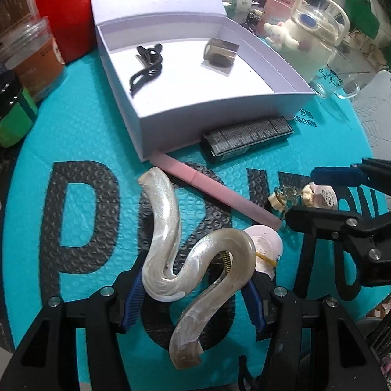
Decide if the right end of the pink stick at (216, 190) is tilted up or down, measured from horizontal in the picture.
Down.
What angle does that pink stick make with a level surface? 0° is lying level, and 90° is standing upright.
2 deg.
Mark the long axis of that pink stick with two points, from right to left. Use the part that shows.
(280, 227) and (150, 155)
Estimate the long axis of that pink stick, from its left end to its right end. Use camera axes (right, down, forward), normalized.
(0.88, 0.48, 0.00)
